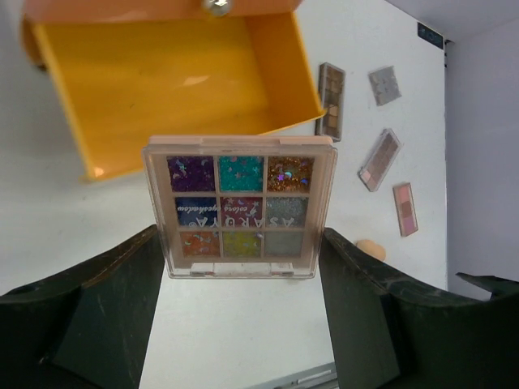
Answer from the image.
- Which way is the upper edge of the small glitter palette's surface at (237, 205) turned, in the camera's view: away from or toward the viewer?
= toward the viewer
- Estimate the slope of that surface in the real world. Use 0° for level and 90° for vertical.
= 45°
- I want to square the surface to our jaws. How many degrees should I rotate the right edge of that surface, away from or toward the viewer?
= turn it toward the viewer by 1°
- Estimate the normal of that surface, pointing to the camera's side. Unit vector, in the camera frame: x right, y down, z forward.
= [0.02, 0.52, -0.85]
